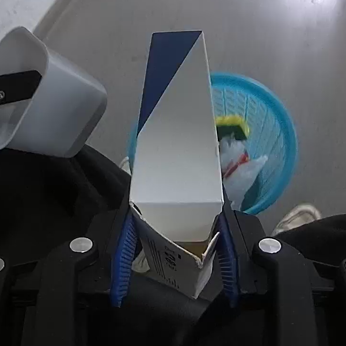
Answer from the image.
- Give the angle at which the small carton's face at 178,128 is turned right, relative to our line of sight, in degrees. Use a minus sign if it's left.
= -7
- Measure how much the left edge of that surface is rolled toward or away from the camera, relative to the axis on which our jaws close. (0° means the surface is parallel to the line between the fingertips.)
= 6 degrees away
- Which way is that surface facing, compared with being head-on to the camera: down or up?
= up
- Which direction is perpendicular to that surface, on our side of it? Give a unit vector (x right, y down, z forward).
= (-0.11, -0.49, -0.87)
